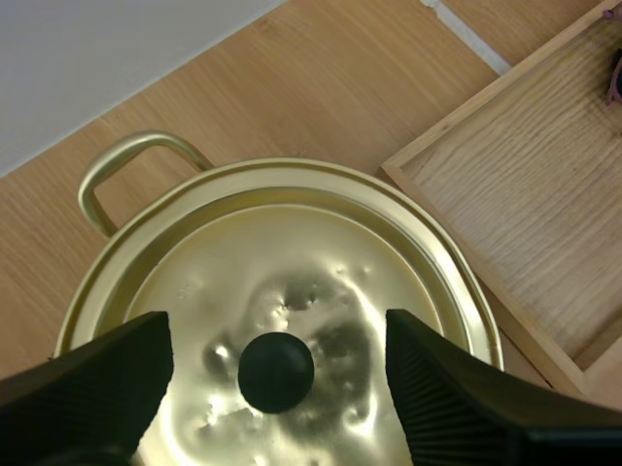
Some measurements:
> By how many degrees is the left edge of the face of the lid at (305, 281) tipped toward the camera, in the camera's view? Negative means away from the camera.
0
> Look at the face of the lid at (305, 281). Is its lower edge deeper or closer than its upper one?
closer
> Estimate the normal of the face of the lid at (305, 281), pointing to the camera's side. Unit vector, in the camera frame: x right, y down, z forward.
[0.01, -0.30, -0.95]
